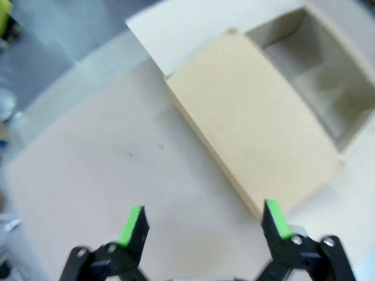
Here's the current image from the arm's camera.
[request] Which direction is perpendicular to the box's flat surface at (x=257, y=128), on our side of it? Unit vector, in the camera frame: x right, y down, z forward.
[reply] [-0.35, -0.04, -0.94]
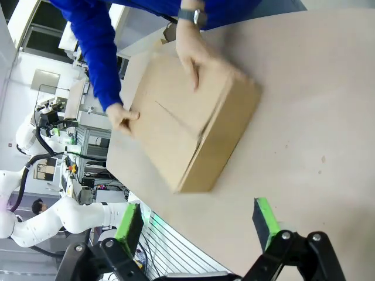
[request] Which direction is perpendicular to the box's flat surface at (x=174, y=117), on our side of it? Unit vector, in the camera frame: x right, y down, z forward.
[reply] [-0.75, -0.16, -0.64]
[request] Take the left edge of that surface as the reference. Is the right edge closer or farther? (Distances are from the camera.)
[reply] Closer
